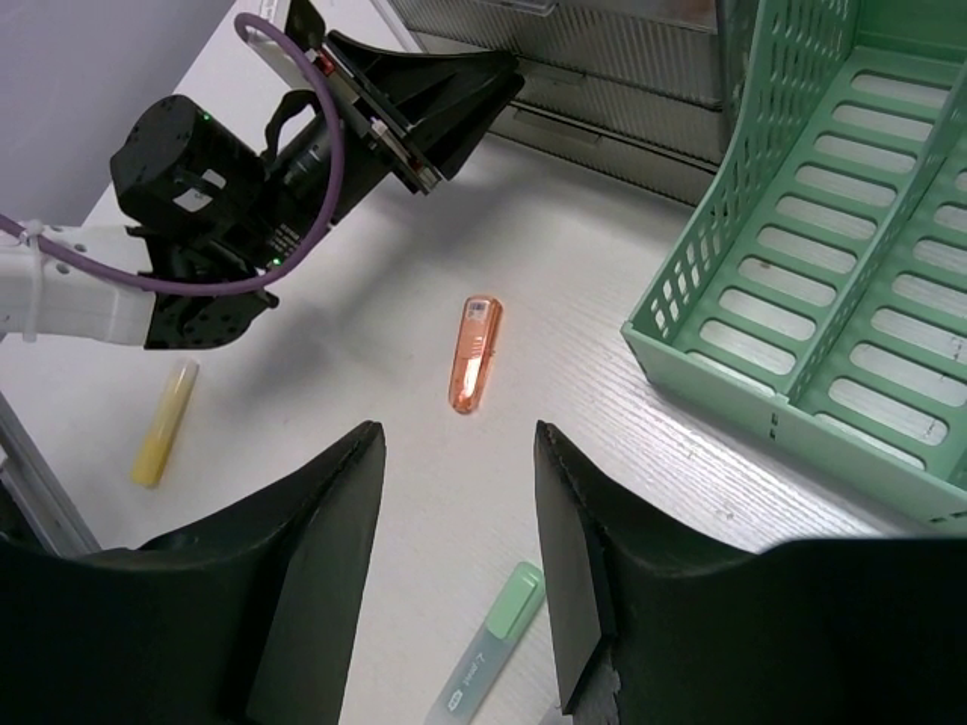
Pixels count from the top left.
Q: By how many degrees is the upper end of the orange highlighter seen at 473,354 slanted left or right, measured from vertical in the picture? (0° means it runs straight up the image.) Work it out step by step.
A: Ends: upper 485,295; lower 461,413
Result: Right by 12 degrees.
